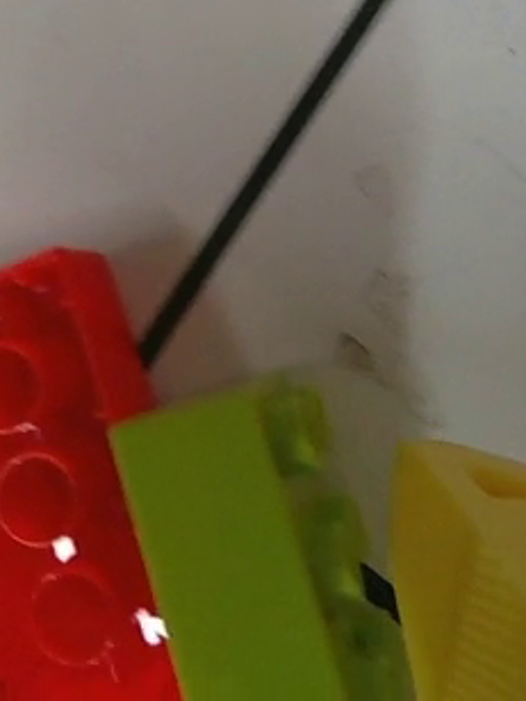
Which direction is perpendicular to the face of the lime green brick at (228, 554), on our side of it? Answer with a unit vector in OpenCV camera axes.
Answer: [-0.11, 0.04, -0.99]
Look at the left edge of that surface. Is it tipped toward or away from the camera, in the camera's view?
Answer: Away.
